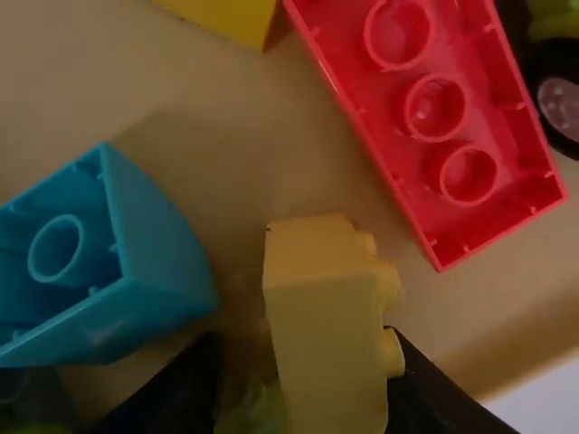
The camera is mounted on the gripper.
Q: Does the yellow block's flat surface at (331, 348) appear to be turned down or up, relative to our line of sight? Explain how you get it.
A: Normal (right, down, forward): (0.00, 0.26, -0.96)
Result: down
